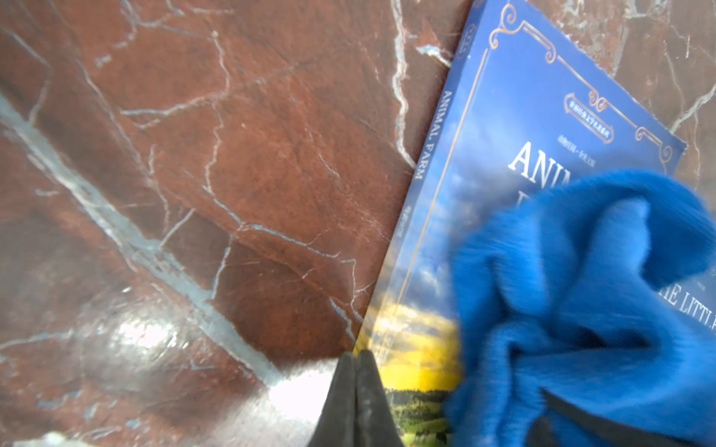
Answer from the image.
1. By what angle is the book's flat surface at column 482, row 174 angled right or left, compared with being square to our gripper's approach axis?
20 degrees right.
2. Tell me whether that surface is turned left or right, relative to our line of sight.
Right.
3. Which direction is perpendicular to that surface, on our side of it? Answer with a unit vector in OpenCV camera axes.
x=0.32, y=0.11, z=-0.94
